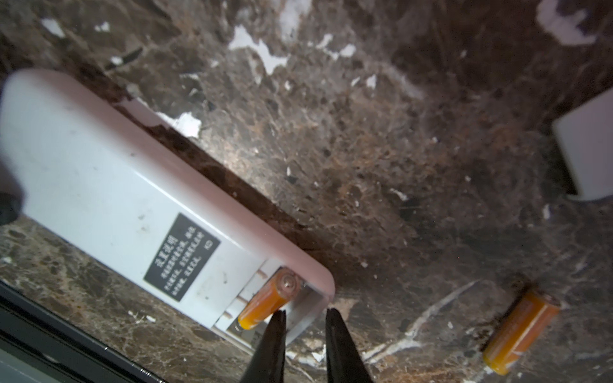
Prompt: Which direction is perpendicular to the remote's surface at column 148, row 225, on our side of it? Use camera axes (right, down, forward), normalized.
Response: (-0.05, 0.32, -0.95)

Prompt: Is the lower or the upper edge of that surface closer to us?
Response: Upper

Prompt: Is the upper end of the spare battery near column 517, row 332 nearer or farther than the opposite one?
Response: Nearer

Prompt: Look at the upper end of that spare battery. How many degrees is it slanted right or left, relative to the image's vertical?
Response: 37° right

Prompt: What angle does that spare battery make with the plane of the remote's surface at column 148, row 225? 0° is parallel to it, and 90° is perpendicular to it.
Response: 0°

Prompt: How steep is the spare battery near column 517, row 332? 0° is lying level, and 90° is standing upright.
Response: 1°

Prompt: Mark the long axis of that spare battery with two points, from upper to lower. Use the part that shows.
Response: column 546, row 294 and column 489, row 368

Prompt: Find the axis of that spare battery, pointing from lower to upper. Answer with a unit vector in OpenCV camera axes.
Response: (0.21, -0.92, -0.33)

